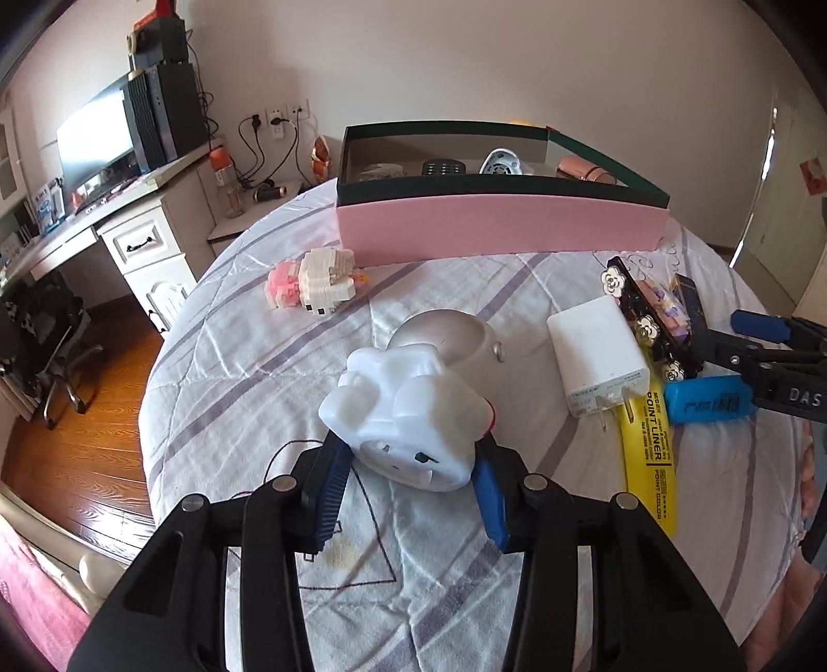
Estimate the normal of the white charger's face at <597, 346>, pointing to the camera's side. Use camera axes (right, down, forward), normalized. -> x=-0.52, y=-0.65, z=-0.56
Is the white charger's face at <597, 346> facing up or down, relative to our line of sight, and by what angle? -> 39° up
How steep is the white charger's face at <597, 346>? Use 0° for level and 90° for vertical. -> 31°
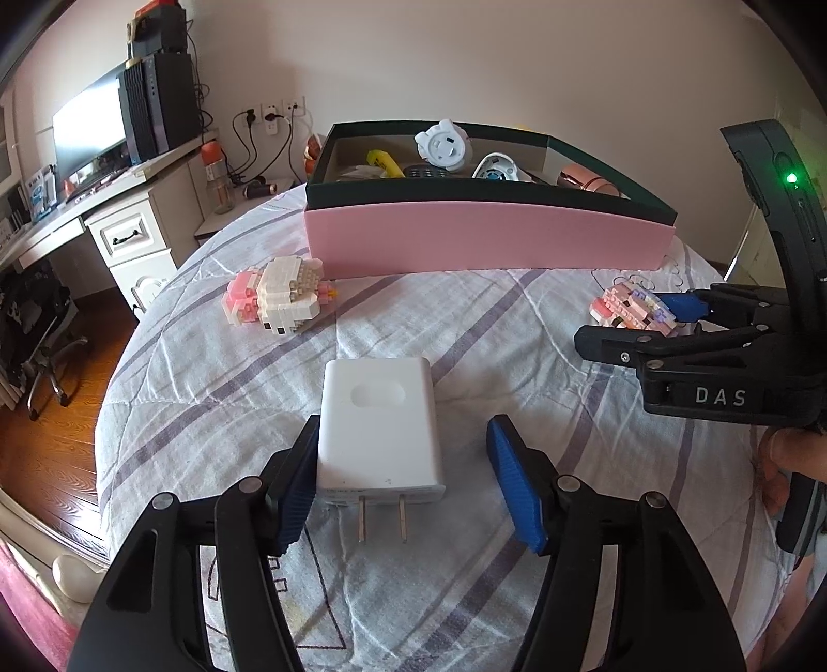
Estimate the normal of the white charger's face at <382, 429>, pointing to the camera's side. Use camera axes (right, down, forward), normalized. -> x=0.02, y=-0.68, z=-0.73
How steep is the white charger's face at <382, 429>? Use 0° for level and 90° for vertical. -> 2°
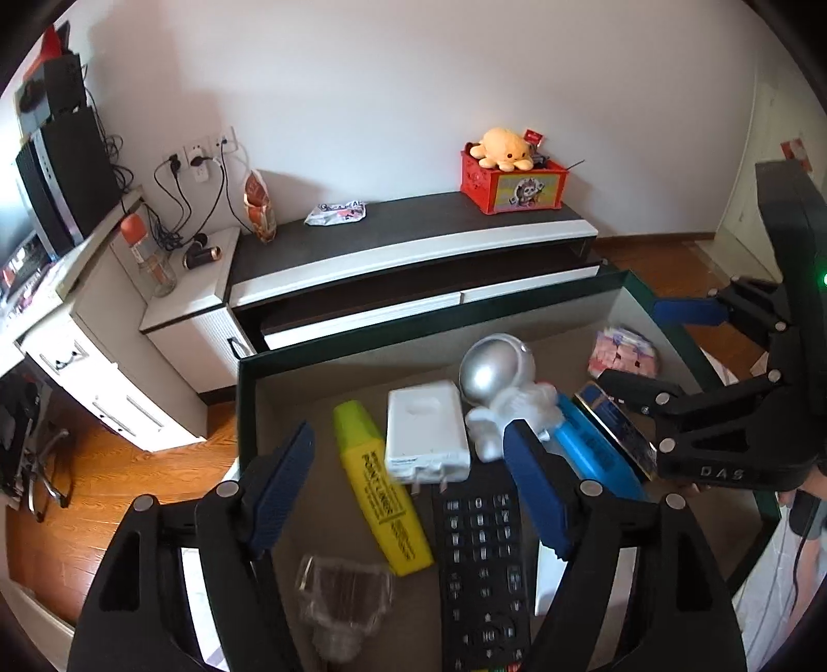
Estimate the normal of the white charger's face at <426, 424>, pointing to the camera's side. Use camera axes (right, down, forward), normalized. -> x=-0.15, y=-0.77, z=-0.62
